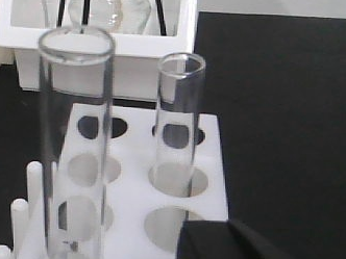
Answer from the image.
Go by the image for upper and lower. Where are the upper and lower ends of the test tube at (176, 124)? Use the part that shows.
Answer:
(179, 53) and (173, 196)
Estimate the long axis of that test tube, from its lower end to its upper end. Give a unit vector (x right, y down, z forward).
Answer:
x=0.03, y=-0.79, z=-0.61
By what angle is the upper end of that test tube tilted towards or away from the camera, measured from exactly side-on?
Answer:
Towards by 38 deg
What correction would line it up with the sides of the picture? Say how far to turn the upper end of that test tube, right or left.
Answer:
Turn it left by 2 deg
